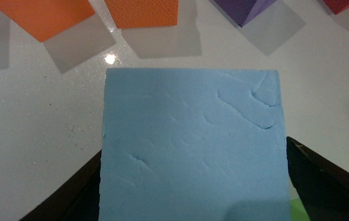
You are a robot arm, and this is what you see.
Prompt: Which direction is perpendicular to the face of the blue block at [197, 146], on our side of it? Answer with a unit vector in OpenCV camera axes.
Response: [0.02, -0.19, -0.98]

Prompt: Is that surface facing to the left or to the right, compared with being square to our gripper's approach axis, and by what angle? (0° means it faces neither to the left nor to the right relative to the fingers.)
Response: 0°

